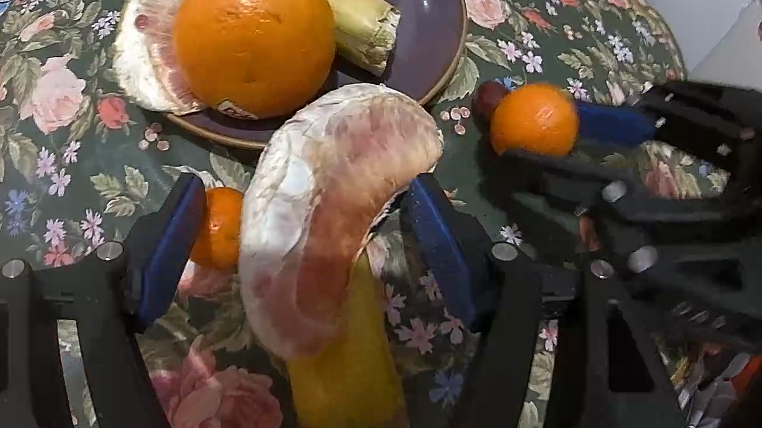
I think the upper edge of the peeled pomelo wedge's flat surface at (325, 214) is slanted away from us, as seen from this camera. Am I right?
Yes

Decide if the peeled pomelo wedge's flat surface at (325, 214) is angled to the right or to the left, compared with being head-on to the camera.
Right

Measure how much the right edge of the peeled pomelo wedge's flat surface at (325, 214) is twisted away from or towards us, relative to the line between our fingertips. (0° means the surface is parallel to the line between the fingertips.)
28° away

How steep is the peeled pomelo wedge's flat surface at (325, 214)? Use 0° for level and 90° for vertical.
30°

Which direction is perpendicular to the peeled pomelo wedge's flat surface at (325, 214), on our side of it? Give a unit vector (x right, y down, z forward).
(0.63, -0.16, -0.76)

